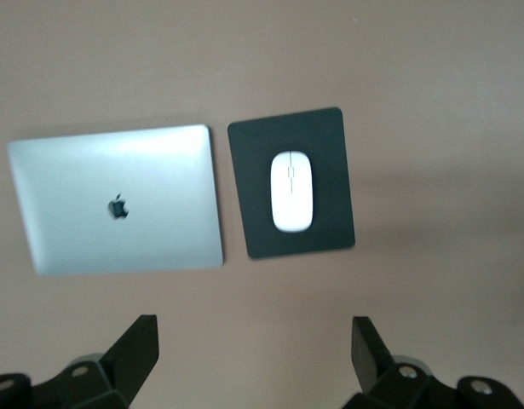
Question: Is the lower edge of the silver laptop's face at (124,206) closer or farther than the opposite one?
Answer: farther

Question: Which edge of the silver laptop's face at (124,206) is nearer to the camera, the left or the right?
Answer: the right edge

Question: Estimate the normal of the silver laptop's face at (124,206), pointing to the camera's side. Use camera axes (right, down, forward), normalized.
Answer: (-0.10, 0.20, -0.97)

